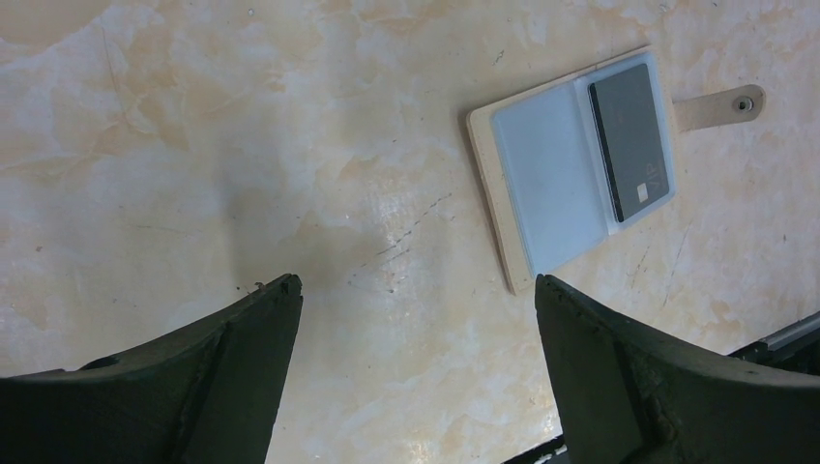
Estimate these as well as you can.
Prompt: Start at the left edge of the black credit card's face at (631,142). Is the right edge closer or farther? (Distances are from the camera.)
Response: farther

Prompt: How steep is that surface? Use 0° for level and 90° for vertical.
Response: 1 deg

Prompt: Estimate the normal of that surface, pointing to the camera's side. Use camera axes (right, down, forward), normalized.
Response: (0.44, 0.08, -0.90)

